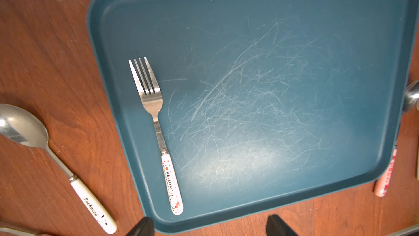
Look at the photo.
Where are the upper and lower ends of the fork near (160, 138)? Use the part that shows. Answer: (141, 57) and (179, 214)
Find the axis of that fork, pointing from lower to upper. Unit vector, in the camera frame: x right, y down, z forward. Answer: [-0.18, -0.98, -0.12]
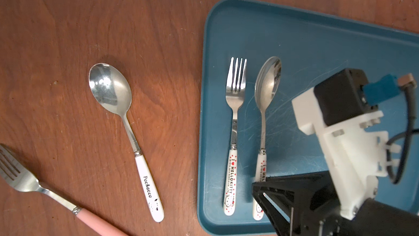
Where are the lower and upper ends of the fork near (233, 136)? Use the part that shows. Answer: (229, 215) and (238, 57)
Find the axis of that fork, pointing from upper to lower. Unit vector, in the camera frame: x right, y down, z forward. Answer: [-0.05, 1.00, 0.00]
